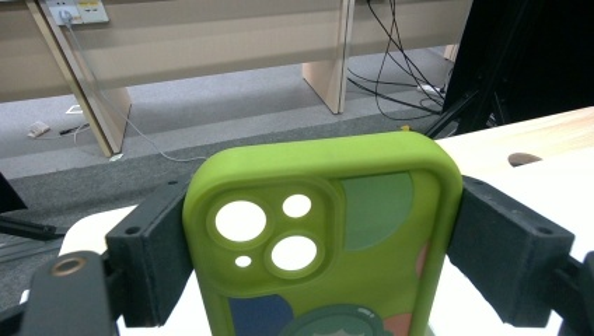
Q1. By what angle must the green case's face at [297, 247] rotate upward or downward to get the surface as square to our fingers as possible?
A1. Turn it upward by 7 degrees

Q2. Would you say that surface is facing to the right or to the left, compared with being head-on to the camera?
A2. To the right

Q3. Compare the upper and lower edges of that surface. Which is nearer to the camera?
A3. The upper edge

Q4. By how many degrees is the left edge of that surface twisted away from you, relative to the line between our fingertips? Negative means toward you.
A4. -7

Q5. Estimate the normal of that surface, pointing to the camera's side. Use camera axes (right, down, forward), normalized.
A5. (0.13, 0.42, -0.90)

